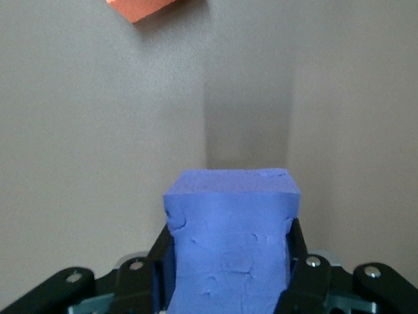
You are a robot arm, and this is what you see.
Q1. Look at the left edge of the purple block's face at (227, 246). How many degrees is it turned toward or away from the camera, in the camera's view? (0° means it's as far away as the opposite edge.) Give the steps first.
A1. Normal (right, down, forward): (-0.08, 0.10, -0.99)
Result: 1 deg away

